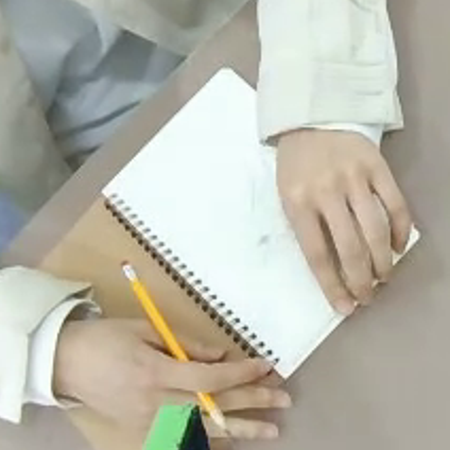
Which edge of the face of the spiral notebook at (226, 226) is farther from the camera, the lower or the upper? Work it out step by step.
Normal (right, down, forward): (-0.26, -0.25, -0.93)
Result: the upper edge
